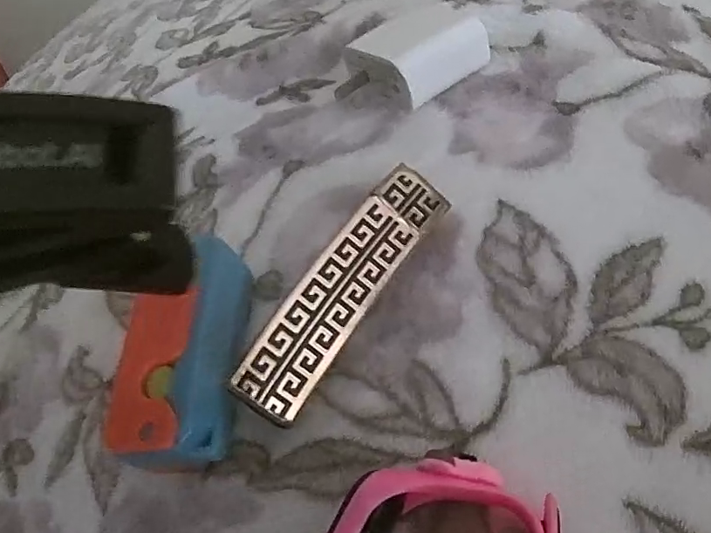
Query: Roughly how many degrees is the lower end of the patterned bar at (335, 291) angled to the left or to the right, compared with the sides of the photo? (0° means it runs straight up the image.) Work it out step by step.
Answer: Ends: lower (254, 410); upper (425, 180)
Result: Left by 37 deg.
